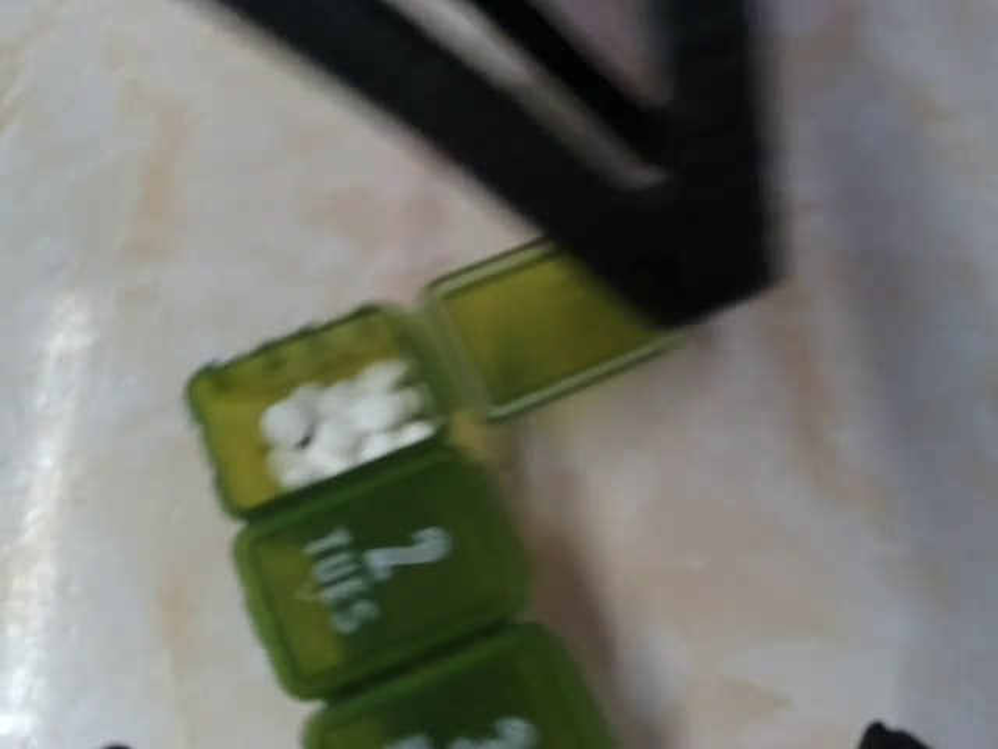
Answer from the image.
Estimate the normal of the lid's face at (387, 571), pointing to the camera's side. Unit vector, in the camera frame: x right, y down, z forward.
(0.05, -0.41, -0.91)
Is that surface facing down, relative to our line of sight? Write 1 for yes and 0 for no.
0
